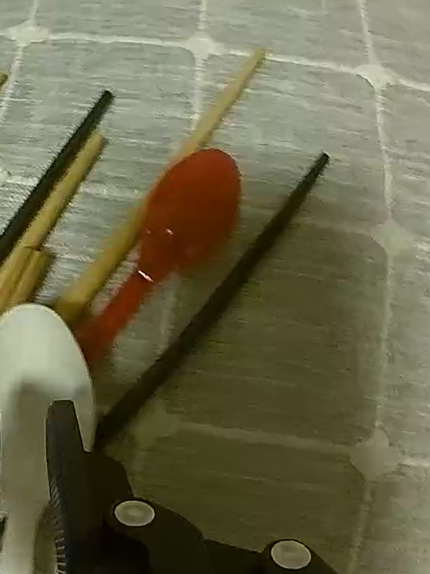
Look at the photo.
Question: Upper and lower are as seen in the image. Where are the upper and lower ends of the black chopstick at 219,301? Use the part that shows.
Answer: 328,154 and 98,440

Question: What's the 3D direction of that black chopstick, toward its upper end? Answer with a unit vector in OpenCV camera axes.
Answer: (0.61, -0.73, 0.29)

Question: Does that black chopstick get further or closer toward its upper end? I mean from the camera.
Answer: Further

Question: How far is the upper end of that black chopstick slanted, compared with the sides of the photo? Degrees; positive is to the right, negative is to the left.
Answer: 39

